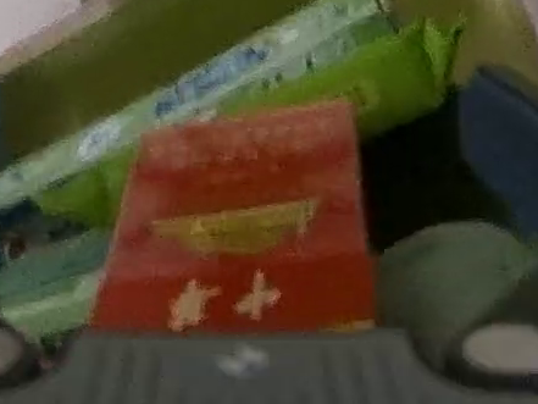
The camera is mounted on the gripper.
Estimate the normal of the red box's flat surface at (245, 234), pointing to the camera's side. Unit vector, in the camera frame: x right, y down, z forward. (-0.23, -0.80, -0.56)
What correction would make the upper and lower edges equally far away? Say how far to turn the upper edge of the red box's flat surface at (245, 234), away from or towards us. turn it towards us by 53°
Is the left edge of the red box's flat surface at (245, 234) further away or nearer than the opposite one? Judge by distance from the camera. further away
